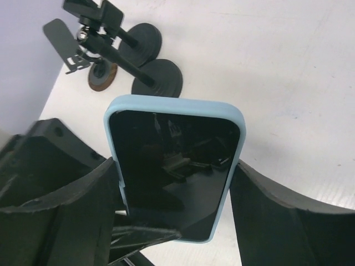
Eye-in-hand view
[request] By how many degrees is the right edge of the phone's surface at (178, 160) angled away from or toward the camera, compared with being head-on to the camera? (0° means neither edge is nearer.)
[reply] 5° toward the camera.
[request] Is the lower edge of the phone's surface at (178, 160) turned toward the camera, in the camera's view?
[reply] No.
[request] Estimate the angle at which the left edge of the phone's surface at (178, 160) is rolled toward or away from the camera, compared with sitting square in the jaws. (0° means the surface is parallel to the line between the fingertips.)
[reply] 4° away from the camera.
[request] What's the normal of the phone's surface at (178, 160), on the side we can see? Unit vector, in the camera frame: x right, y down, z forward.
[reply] (-0.07, 0.60, -0.80)
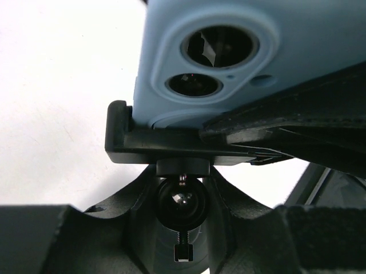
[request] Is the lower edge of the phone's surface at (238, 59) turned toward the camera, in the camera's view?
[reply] No.
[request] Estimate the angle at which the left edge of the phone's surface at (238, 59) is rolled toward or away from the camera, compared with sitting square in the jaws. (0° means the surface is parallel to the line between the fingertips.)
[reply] 3° away from the camera.
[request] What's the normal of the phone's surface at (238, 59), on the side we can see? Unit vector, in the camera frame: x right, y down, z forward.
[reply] (-0.06, 0.95, -0.31)
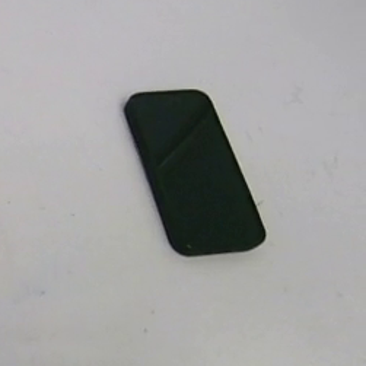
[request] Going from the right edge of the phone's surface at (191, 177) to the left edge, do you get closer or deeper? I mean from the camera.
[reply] Closer.
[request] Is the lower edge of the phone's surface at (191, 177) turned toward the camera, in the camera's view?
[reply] Yes.
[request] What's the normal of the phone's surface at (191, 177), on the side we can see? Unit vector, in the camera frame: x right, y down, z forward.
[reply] (0.46, -0.51, -0.73)
